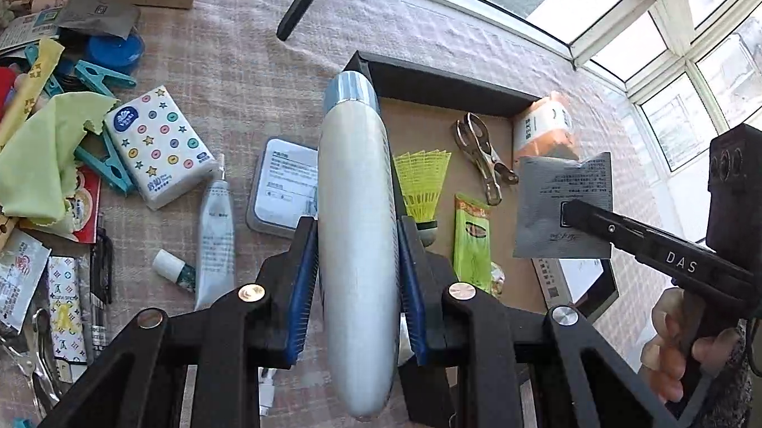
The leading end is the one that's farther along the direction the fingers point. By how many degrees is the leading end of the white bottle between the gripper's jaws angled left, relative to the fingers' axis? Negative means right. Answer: 2
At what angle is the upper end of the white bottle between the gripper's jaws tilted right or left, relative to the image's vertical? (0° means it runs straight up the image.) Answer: Left by 2 deg.
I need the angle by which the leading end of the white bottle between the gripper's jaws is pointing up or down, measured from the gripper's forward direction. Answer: Up by 36 deg.
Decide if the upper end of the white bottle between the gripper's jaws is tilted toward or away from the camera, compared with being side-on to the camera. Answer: Away.
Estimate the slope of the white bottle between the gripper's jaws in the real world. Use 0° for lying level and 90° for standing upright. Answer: 5 deg.
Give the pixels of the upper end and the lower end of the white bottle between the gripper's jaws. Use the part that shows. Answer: <353, 70> and <366, 418>
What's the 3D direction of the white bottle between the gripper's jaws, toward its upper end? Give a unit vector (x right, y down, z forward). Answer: [-0.07, -0.90, 0.42]
